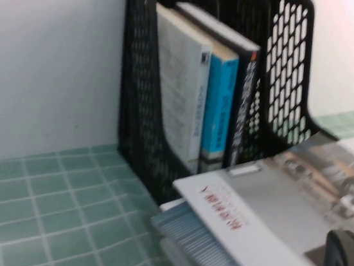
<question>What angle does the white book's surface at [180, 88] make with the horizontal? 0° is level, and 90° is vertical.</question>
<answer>89°.</answer>
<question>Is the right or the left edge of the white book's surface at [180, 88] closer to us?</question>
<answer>The right edge.</answer>
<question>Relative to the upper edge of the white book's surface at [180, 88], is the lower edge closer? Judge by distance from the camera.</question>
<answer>No.</answer>
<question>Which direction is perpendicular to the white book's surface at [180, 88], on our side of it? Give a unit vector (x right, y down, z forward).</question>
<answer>x=-0.91, y=0.12, z=-0.39</answer>
